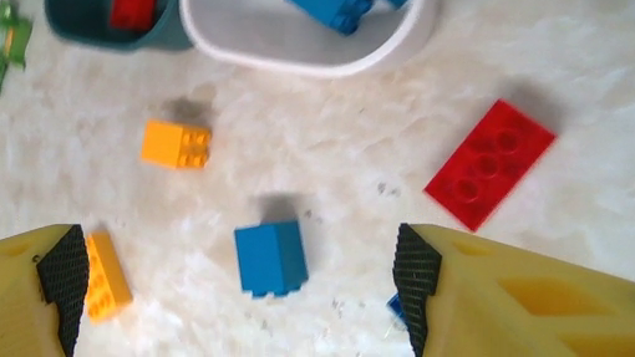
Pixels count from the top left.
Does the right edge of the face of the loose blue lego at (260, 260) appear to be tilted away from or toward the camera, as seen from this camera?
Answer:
Toward the camera.
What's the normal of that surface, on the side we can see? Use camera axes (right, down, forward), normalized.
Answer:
(-0.44, 0.02, -0.90)
